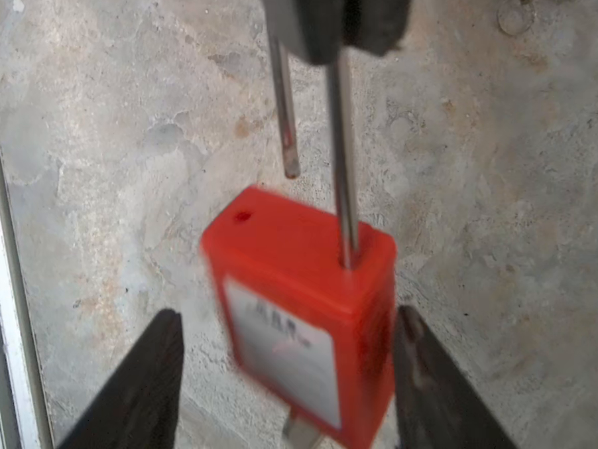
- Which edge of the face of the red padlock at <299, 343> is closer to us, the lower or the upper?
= Upper.
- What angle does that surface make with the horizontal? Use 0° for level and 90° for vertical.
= 47 degrees.
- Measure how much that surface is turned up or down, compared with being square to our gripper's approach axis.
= 0 degrees.
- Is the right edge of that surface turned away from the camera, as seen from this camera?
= No.
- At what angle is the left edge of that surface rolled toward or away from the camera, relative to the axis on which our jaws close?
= 31 degrees away.
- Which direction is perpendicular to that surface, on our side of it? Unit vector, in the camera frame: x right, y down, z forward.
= [-0.46, 0.60, -0.65]
